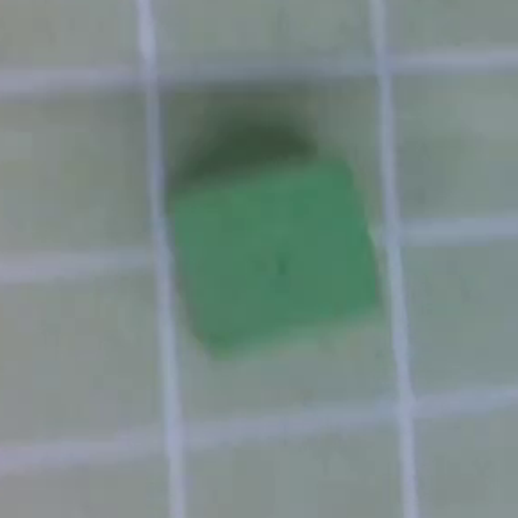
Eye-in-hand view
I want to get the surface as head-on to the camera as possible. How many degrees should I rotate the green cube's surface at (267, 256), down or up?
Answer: Turn it 2° up
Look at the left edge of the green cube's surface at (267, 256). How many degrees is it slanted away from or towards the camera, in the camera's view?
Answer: 7° towards the camera
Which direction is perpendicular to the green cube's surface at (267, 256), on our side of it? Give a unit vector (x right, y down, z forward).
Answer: [0.12, 0.04, -0.99]
